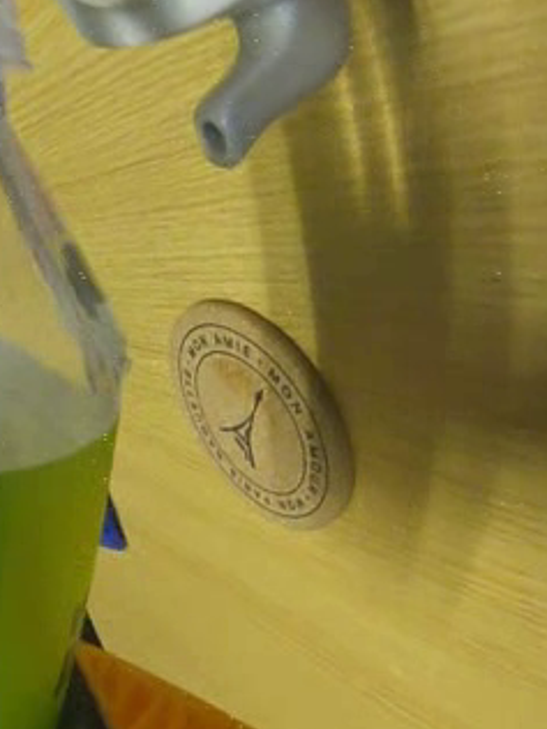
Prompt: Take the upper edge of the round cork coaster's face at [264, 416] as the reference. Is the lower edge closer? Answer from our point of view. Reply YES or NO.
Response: NO

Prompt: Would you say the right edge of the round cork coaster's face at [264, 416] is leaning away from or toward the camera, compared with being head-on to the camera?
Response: toward the camera

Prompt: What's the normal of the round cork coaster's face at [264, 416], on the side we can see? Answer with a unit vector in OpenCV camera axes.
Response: (-0.70, 0.47, -0.54)

